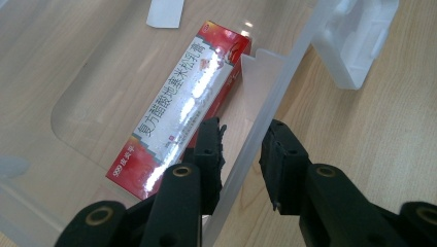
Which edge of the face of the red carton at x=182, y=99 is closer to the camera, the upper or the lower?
lower
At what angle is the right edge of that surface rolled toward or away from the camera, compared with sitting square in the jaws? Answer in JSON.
{"direction": "toward", "degrees": 5}
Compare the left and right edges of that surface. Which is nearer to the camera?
right
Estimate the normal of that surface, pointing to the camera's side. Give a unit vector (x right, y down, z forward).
[-0.09, -0.24, -0.97]
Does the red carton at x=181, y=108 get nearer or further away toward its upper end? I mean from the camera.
further away
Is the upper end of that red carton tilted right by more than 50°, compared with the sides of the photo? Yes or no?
no
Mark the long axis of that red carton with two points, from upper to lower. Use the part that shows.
x=235, y=28 and x=125, y=189
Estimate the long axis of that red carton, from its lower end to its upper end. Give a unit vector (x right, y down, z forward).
[0.53, -0.83, 0.16]
